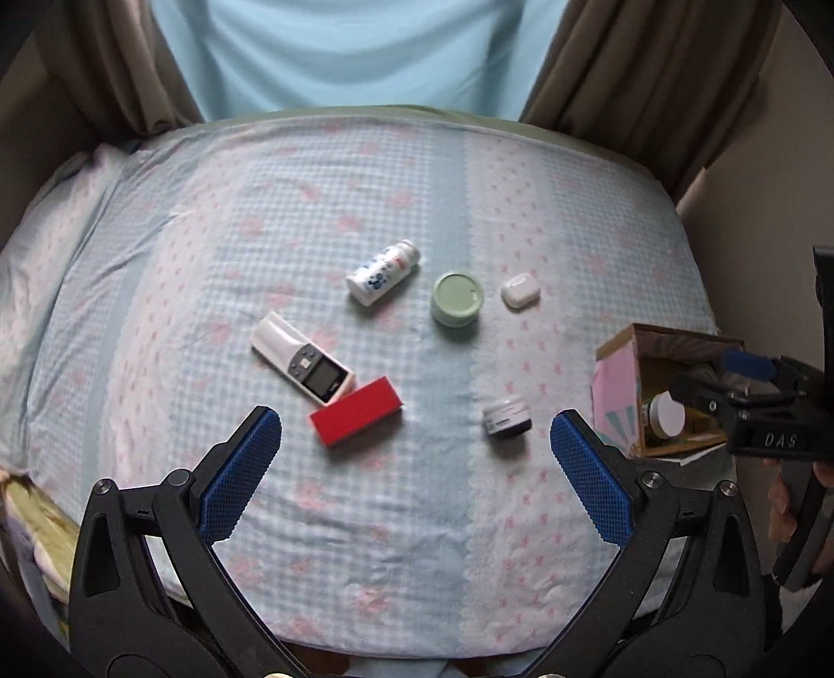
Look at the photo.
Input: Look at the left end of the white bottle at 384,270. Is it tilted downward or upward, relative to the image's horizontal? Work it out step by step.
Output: Ends: left 352,295; right 415,246
Result: Down
